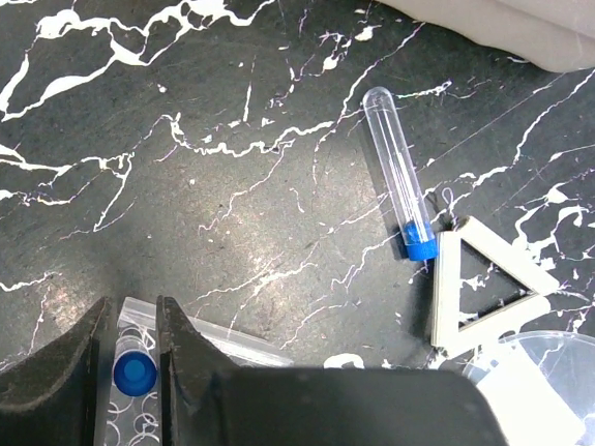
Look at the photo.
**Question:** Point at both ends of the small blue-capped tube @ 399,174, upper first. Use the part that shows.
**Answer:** 375,87 and 423,260

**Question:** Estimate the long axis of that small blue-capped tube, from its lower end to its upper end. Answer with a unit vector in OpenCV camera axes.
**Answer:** (-0.28, -0.96, -0.07)

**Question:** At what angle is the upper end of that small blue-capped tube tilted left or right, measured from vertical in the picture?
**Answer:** 16 degrees left

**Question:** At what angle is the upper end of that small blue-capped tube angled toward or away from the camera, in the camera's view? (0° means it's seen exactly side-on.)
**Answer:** 2 degrees toward the camera

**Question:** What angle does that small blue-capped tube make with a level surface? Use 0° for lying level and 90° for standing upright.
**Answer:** 0 degrees

